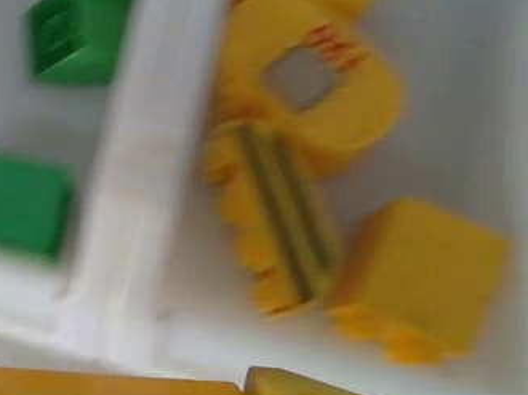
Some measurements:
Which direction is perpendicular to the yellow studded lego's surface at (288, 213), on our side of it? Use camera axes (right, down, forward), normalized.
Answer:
x=0.15, y=-0.22, z=-0.96
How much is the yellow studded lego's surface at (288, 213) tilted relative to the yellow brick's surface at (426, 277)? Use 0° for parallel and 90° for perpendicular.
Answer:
3 degrees
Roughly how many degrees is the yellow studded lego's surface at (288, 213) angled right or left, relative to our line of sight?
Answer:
right by 11 degrees
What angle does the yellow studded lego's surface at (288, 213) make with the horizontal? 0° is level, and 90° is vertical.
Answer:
2 degrees
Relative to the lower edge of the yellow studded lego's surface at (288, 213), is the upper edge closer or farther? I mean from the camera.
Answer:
farther
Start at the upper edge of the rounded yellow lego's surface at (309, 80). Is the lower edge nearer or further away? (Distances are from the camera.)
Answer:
nearer
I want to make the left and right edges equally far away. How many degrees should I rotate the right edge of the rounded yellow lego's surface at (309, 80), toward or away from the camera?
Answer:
turn it toward the camera by 15 degrees
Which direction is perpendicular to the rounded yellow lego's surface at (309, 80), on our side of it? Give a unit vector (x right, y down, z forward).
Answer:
x=0.19, y=-0.25, z=-0.95
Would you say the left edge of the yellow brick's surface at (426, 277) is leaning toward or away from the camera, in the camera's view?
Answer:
toward
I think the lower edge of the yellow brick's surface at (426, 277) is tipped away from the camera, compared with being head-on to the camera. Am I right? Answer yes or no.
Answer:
no
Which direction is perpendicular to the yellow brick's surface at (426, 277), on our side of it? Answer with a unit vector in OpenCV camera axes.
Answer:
x=0.20, y=-0.24, z=-0.95
